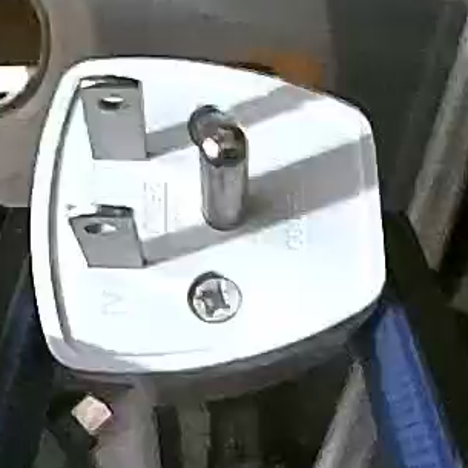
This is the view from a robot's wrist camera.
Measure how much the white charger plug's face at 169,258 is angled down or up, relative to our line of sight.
19° up
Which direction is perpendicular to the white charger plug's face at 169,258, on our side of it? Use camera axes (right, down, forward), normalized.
(0.04, -0.36, -0.93)
